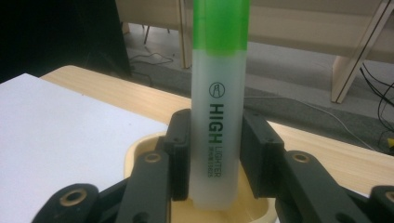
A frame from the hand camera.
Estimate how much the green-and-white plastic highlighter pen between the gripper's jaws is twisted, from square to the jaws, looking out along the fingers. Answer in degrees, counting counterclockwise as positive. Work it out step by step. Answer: Ends: upper [224, 0]; lower [210, 209]
Axis, lower to upper (right, down, forward): x=0.04, y=-0.98, z=-0.22
Fingers: x=-0.01, y=-0.31, z=0.95
Result: -2
